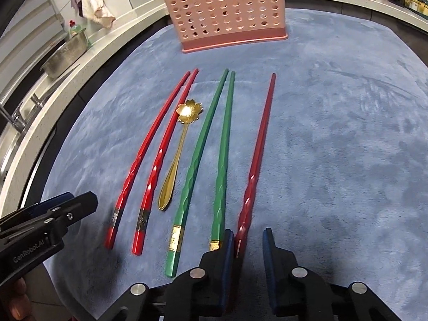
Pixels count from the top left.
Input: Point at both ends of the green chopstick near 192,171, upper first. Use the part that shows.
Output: 227,69 and 169,277
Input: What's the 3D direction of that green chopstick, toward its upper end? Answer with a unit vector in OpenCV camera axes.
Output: [0.20, -0.84, 0.50]
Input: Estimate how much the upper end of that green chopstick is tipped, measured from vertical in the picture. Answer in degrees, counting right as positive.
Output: 16
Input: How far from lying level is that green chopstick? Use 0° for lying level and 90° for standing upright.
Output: 1 deg
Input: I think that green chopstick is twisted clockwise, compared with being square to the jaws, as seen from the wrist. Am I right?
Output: yep
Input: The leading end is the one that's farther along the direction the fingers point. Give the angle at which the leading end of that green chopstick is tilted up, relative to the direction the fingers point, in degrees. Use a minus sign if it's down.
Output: 51
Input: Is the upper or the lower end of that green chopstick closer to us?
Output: the lower end
